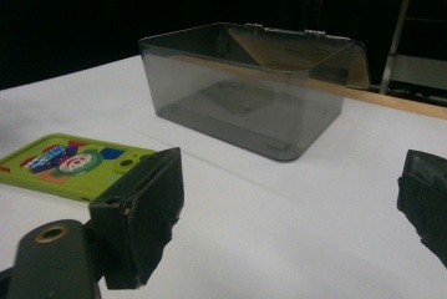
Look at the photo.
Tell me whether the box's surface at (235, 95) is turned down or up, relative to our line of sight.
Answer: down
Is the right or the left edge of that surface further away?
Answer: the left edge
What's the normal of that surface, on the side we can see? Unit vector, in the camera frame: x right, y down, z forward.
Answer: (-0.64, 0.46, -0.62)
